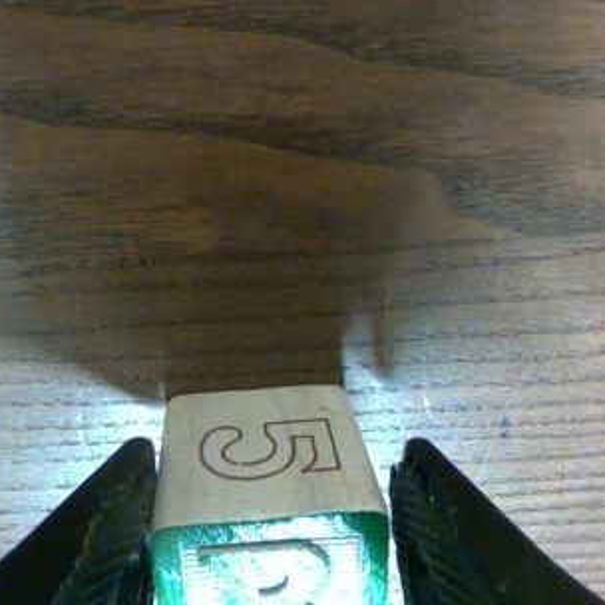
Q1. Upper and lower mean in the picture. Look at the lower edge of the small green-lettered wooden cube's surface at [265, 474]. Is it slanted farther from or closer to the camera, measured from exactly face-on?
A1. Closer

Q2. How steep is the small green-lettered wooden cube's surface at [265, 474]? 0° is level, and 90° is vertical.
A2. 84°

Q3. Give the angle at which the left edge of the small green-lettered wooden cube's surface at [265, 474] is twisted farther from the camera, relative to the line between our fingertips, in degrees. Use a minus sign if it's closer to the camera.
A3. 5

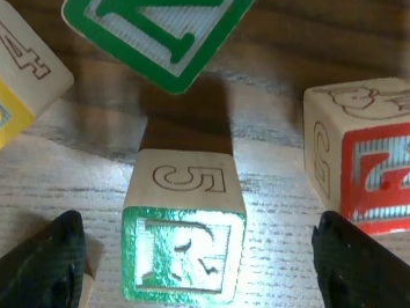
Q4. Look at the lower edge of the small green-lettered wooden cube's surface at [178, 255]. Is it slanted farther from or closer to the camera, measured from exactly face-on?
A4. Farther

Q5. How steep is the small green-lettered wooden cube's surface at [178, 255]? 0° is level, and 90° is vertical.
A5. 1°

